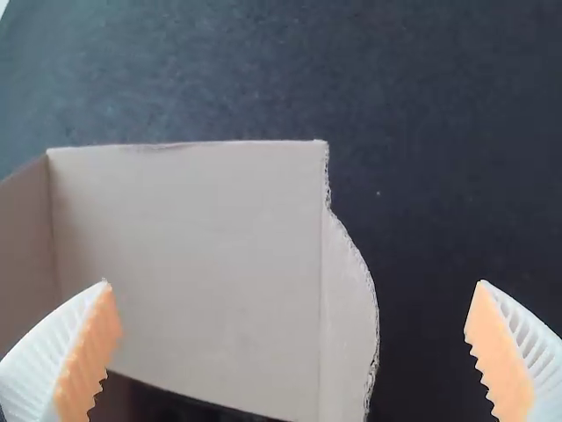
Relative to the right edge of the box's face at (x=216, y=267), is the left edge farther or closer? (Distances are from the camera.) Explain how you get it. Normal (right, down, forward): x=-0.34, y=0.14, z=-0.93
Result: farther
